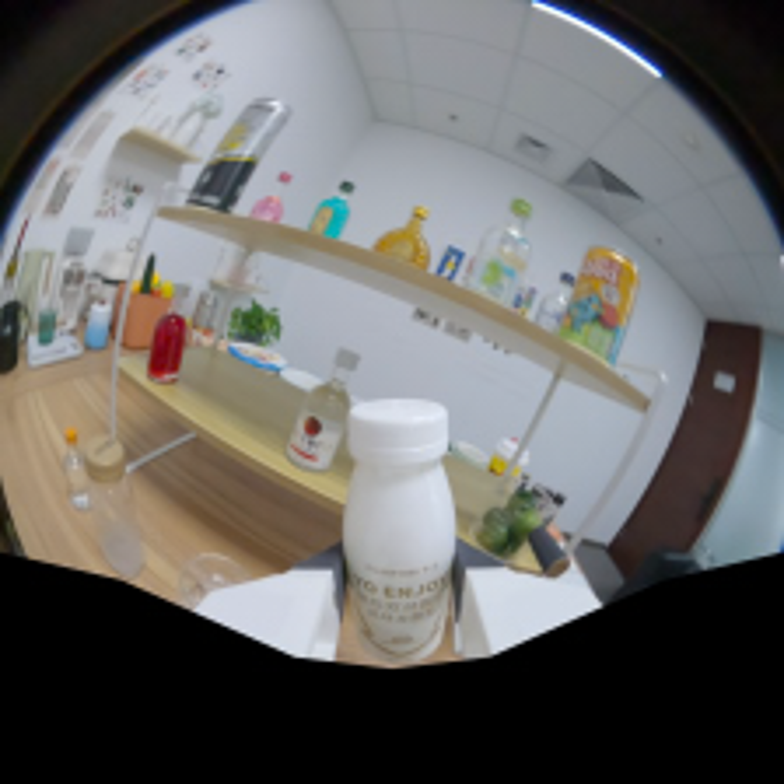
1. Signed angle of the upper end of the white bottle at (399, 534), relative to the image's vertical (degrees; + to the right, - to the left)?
-4
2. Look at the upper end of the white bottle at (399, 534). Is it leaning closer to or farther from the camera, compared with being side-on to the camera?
closer to the camera
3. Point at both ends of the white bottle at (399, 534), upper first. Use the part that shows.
(391, 400) and (408, 663)
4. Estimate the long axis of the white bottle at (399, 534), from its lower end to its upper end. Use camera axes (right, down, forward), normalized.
x=-0.06, y=-1.00, z=-0.08
